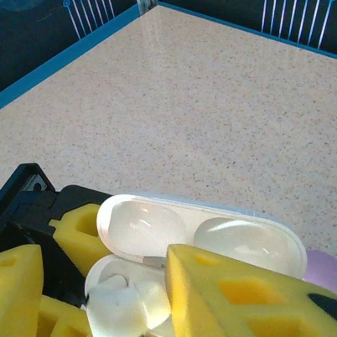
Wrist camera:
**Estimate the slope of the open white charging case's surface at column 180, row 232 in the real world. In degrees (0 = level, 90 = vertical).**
46 degrees

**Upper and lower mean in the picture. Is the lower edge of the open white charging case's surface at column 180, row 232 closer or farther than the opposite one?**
Farther

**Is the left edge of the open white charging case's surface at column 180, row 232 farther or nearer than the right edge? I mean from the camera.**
Farther

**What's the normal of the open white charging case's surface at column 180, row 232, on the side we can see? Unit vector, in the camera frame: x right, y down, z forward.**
[-0.33, 0.15, -0.93]

